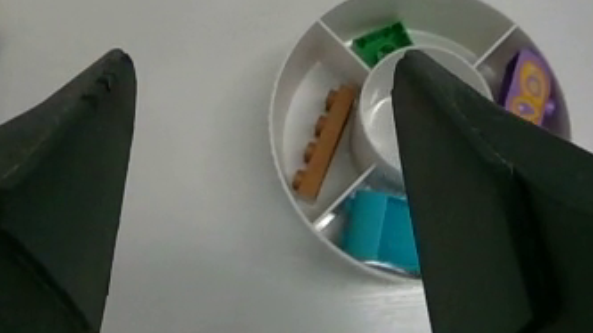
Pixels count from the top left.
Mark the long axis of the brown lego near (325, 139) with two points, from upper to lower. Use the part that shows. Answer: (347, 83) and (302, 198)
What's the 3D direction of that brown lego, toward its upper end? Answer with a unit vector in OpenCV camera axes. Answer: x=0.39, y=-0.91, z=0.15
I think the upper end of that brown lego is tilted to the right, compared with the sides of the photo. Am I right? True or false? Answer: True
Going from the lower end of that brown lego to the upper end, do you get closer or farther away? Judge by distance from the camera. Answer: Farther away
